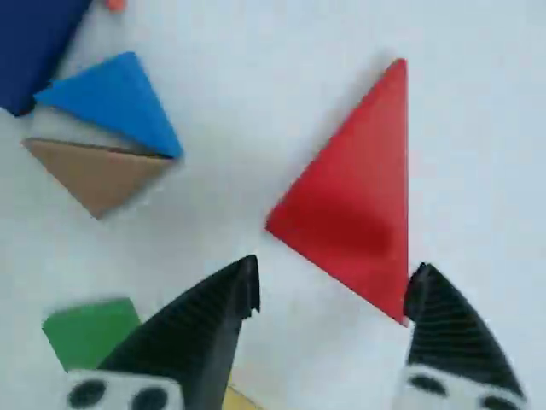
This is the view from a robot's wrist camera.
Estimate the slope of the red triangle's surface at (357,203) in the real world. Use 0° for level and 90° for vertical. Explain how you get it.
Normal (right, down, forward): x=-0.05, y=0.40, z=-0.91
Up: x=-0.05, y=0.39, z=-0.92
Result: 1°
